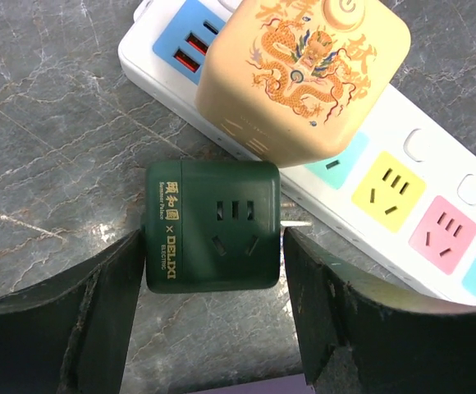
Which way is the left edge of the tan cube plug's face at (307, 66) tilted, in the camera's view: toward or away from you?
Toward me
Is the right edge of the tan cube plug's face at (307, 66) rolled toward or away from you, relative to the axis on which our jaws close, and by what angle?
Away from me by 7°
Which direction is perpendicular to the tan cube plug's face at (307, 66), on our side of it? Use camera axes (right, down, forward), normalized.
x=0.18, y=0.02, z=-0.98
